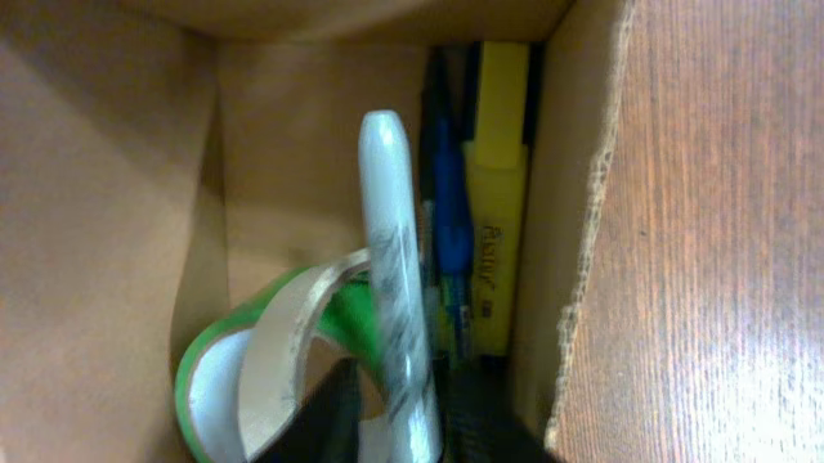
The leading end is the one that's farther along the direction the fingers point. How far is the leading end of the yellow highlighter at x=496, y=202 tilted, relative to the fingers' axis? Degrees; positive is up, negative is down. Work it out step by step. Ends: upper x=499, y=42; lower x=492, y=355
Axis, lower to upper (right, down, forward): [0.00, -0.99, -0.12]
Fingers: [0.01, -0.44, 0.90]
Result: 71
